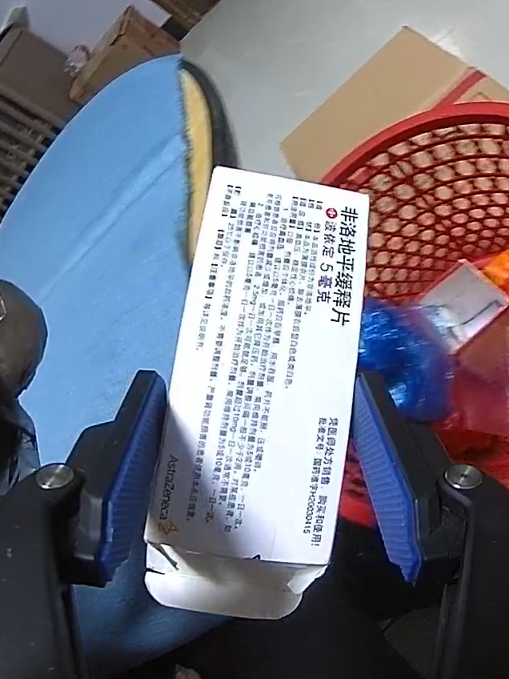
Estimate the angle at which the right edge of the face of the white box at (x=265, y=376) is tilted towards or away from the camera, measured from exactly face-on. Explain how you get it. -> Normal (right, down, forward): (0.05, -0.19, -0.98)
Result: Away from the camera by 4°
